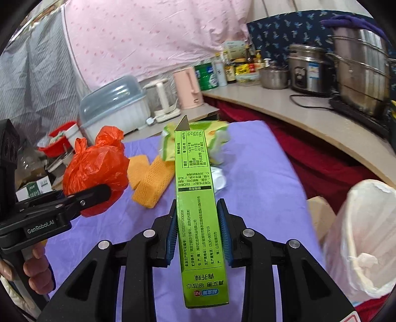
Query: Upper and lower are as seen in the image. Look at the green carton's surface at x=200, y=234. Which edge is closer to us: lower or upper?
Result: Lower
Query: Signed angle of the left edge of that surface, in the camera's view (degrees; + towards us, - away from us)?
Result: 2
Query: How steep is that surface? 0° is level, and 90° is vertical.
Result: 21 deg
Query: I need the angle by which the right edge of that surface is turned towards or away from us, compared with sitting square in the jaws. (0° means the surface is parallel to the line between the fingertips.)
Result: 2 deg away
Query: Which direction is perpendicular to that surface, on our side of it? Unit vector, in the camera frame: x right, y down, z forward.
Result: x=0.03, y=-0.60, z=-0.80
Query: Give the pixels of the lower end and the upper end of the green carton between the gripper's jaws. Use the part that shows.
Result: x=207, y=306 and x=189, y=116
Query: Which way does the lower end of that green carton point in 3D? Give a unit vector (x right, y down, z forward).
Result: x=0.09, y=0.81, z=-0.59
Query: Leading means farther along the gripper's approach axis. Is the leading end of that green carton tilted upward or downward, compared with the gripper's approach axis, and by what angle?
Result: 41 deg up
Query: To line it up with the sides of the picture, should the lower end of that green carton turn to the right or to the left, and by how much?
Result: Turn it 5 deg left
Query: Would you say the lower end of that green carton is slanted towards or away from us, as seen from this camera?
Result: Towards
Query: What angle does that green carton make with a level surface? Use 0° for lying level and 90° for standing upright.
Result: 17 deg
